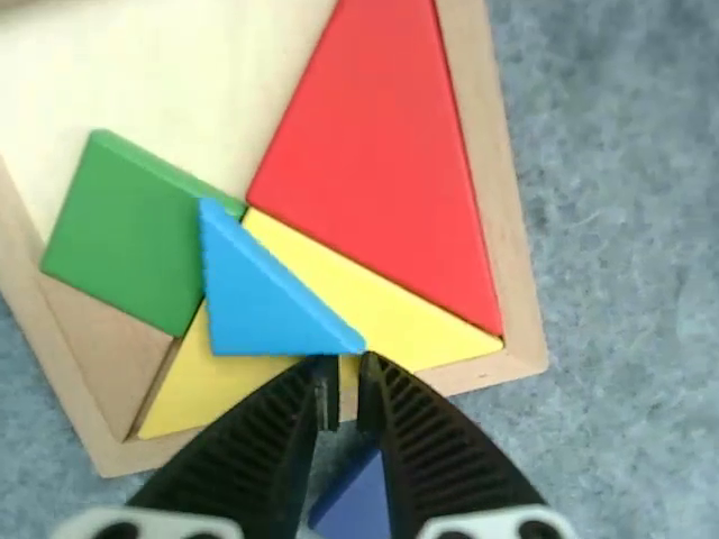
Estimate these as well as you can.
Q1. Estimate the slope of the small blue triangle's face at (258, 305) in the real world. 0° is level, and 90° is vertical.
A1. 2°

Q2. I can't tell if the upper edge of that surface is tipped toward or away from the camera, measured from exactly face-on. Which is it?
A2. toward the camera

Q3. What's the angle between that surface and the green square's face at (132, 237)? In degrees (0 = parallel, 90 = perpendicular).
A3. 1°

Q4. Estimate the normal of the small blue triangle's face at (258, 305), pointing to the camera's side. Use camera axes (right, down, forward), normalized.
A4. (-0.02, 0.31, -0.95)

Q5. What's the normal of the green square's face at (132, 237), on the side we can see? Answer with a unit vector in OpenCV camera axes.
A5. (-0.03, 0.30, -0.95)

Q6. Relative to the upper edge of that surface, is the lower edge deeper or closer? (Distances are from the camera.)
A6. deeper

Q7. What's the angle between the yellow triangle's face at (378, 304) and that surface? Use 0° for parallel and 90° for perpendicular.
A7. 2°

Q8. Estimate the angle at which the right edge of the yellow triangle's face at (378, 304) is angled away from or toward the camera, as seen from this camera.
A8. 3° away from the camera

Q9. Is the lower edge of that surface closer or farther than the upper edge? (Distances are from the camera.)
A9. farther

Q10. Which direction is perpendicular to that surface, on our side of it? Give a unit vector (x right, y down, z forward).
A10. (0.01, 0.29, -0.96)

